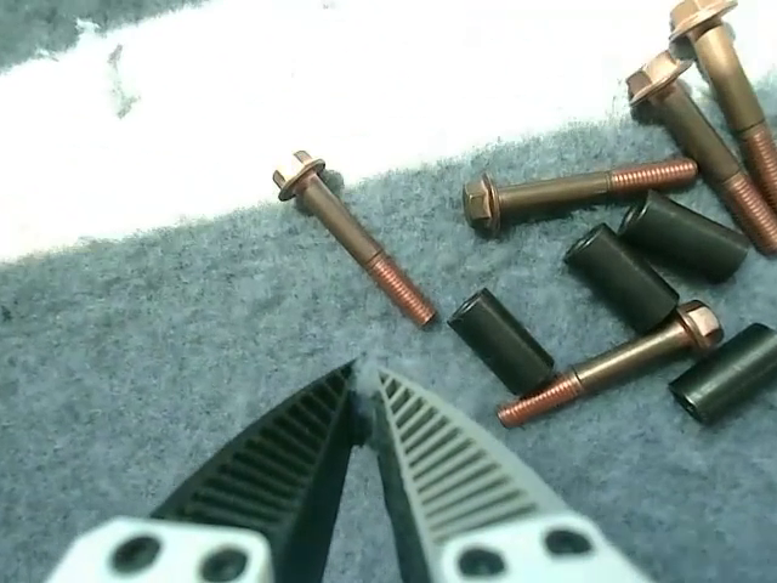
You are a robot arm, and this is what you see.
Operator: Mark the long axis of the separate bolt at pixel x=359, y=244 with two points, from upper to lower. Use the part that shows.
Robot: x=284, y=161 and x=431, y=323
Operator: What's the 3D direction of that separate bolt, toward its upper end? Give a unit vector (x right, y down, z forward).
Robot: [-0.67, -0.74, 0.01]
